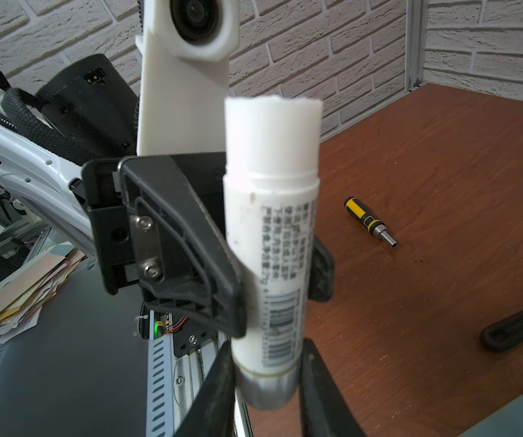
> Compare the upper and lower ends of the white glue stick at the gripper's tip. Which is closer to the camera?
The upper end.
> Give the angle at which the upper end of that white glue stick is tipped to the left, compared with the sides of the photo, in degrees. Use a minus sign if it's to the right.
2
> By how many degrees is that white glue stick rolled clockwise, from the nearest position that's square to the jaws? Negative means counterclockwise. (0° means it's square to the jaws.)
-2
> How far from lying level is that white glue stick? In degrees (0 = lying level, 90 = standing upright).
62 degrees.
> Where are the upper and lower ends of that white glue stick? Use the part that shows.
column 267, row 95 and column 278, row 408
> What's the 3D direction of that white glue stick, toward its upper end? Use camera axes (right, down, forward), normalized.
(-0.05, -0.94, -0.35)
